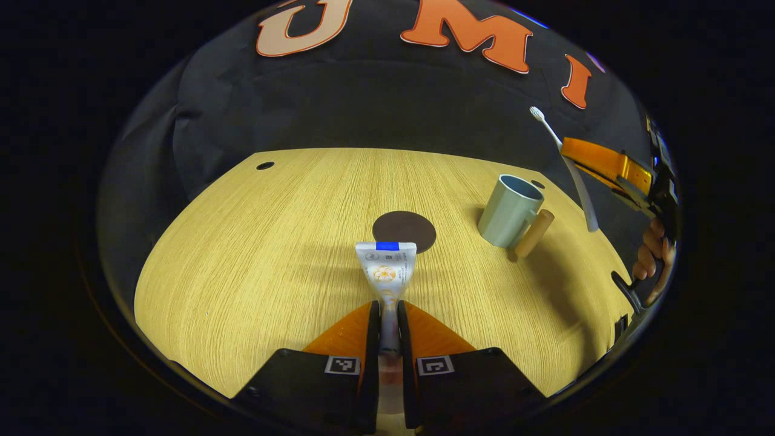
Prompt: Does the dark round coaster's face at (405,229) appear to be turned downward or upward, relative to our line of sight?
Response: up

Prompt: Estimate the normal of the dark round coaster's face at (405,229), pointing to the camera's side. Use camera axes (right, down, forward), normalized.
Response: x=0.06, y=-0.76, z=-0.64

